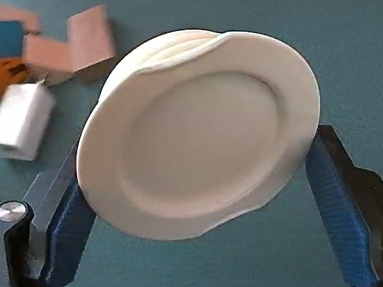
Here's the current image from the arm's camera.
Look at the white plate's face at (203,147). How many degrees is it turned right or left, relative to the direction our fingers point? Right by 19°
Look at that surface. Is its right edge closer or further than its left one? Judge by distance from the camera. Further
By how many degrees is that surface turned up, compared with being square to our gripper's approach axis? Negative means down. 0
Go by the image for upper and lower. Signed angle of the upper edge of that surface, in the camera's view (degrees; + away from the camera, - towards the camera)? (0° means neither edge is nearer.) -32
